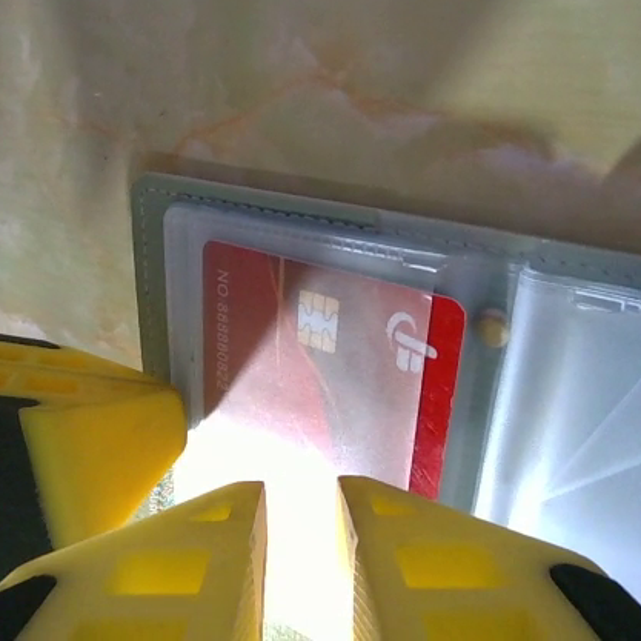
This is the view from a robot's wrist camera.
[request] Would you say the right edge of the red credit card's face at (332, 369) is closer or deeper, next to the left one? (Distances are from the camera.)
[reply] closer
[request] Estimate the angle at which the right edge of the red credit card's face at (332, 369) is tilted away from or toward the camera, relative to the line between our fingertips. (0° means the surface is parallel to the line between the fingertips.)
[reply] 34 degrees toward
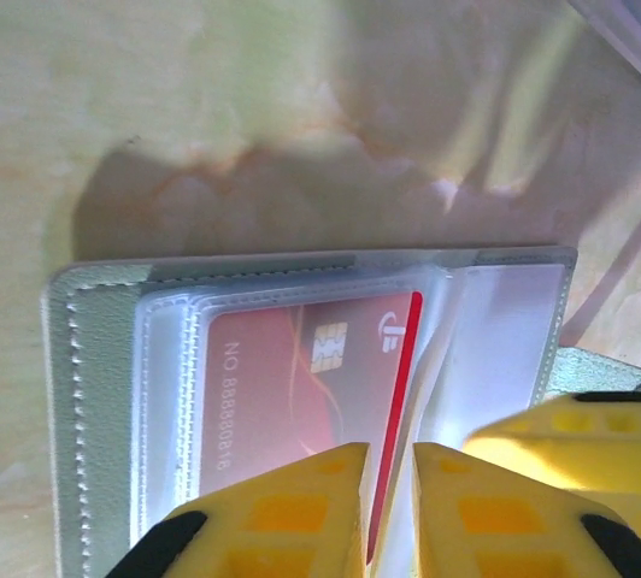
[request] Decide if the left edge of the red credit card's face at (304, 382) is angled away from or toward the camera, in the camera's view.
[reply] toward
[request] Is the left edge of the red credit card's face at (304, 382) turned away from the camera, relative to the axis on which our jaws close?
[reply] no
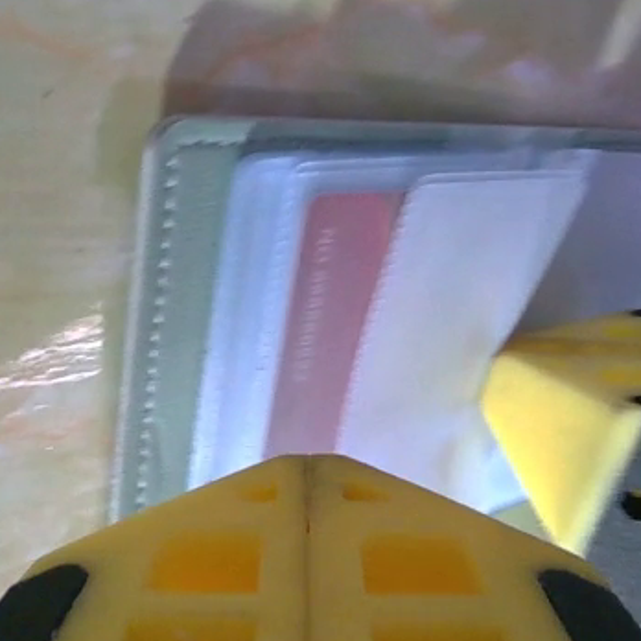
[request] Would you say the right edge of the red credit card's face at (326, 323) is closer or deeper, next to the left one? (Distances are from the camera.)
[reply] deeper
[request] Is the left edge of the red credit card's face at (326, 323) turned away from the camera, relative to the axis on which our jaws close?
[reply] no
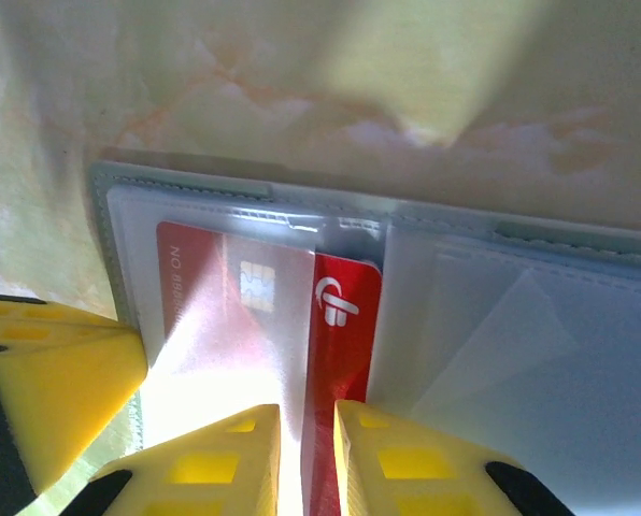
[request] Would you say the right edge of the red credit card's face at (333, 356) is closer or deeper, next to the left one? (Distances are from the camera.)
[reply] closer
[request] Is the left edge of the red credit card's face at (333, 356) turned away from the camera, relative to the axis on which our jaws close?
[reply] yes
